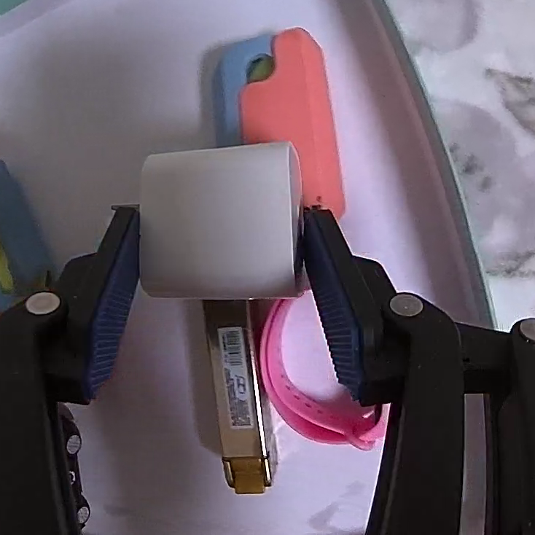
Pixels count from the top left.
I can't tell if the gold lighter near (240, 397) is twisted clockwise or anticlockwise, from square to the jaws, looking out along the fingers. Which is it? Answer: Anticlockwise.
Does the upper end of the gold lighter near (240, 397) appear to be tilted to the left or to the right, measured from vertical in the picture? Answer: To the left.
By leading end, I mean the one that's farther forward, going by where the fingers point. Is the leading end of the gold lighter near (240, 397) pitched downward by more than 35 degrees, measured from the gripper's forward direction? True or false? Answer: False.
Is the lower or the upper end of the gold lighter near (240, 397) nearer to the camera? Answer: The upper end.
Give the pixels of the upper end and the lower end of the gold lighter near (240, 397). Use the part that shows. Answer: (226, 298) and (256, 494)
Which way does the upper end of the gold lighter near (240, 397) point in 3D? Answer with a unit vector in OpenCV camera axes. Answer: (-0.15, -0.99, -0.08)
